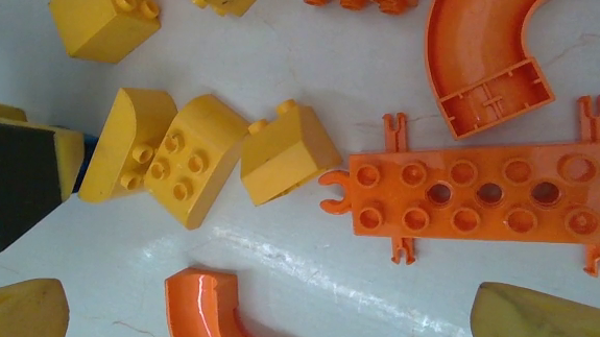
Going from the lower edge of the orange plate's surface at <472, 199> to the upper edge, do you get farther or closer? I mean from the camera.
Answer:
closer
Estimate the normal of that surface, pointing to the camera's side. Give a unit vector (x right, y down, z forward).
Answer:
x=-0.36, y=0.10, z=-0.93
